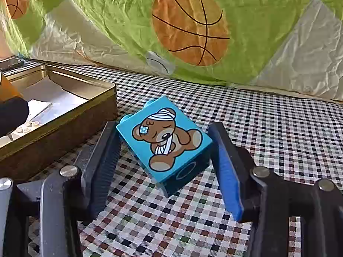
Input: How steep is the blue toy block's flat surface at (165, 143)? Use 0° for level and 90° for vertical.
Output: 27 degrees
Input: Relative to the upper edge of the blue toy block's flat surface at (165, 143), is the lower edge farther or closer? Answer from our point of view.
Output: closer
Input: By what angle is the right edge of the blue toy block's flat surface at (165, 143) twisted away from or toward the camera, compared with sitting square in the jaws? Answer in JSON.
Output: {"direction": "toward", "degrees": 7}
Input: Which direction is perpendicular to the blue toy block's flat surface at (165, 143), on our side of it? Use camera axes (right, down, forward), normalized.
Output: x=-0.09, y=-0.51, z=-0.86
